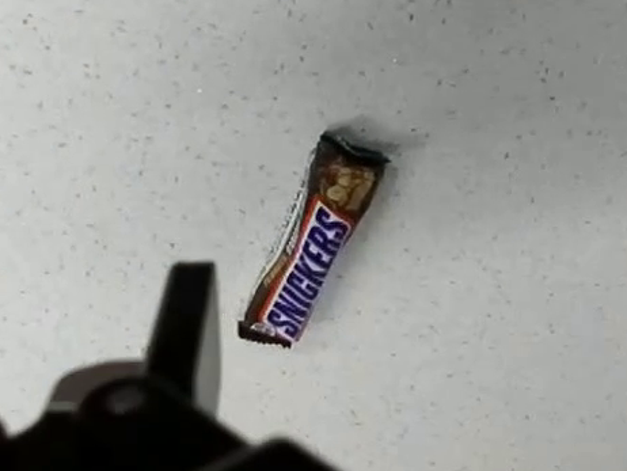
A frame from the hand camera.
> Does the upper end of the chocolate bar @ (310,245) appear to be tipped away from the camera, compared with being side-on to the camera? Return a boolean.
False
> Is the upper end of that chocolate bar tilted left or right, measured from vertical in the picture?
Right
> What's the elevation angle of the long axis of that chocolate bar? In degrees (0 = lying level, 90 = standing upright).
4 deg
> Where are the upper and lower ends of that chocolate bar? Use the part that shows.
(360,143) and (259,346)
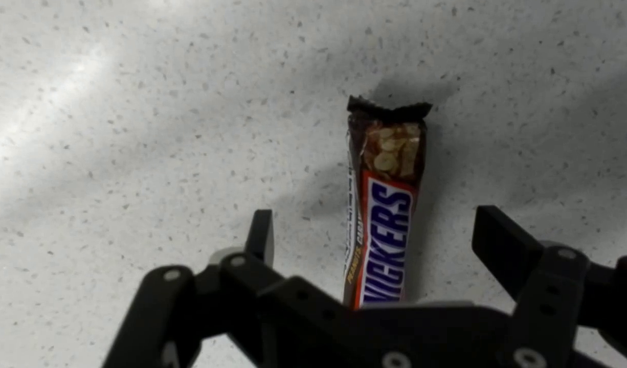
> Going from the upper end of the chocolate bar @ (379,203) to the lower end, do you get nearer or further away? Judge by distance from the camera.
Further away
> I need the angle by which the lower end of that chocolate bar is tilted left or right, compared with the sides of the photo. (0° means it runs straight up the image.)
6 deg left
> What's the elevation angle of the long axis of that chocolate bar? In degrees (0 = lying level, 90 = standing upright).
0 deg
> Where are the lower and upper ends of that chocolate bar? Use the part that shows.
(368,311) and (390,98)
